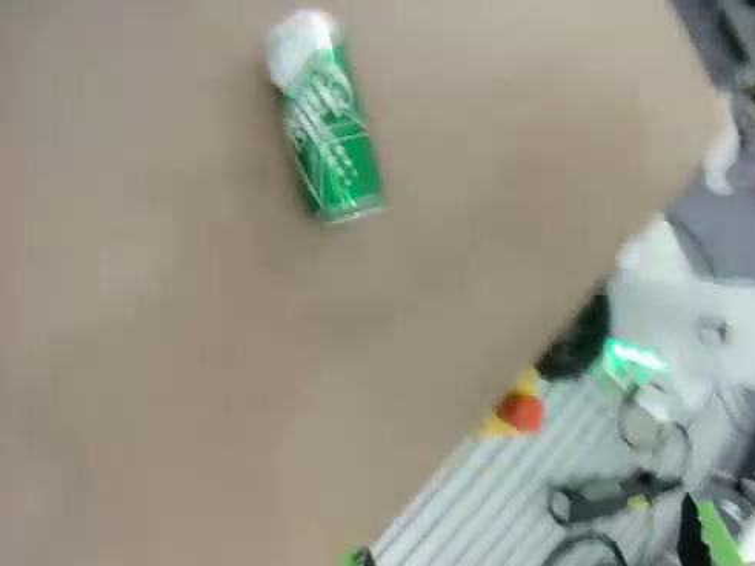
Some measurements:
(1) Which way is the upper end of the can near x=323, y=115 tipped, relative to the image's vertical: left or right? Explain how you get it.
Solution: Ends: upper x=296, y=11; lower x=352, y=218
Result: Left
